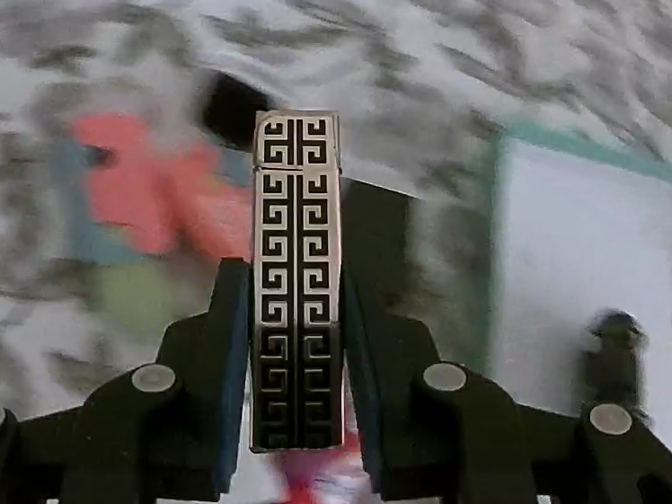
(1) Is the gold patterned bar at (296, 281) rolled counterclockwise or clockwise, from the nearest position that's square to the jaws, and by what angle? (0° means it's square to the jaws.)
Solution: Clockwise by 1 degree.
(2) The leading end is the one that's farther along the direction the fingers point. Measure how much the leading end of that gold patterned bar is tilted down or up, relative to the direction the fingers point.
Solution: Up by 49 degrees.
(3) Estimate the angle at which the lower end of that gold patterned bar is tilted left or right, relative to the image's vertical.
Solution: Left by 1 degree.
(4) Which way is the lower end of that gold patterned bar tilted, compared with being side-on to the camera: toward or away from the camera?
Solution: Toward the camera.
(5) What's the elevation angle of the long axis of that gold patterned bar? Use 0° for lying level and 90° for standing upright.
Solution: 3 degrees.
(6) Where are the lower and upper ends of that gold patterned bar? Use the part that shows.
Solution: (293, 451) and (298, 111)
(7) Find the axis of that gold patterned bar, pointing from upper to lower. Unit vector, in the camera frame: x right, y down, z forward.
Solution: x=0.01, y=0.97, z=-0.22
